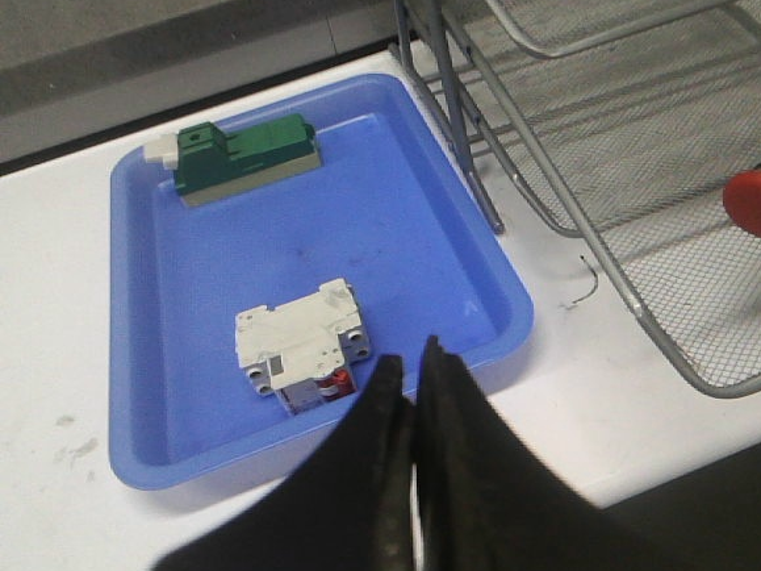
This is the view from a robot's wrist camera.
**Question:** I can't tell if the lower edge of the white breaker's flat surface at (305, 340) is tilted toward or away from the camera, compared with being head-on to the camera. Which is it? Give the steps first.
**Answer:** Normal (right, down, forward): [-0.19, -0.61, -0.77]
Result: Toward the camera

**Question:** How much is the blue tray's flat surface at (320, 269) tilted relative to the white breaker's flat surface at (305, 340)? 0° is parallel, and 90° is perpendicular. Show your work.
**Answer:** Normal (right, down, forward): [-0.20, -0.62, -0.76]
Other normal: [-0.19, -0.61, -0.77]
Result: 1°

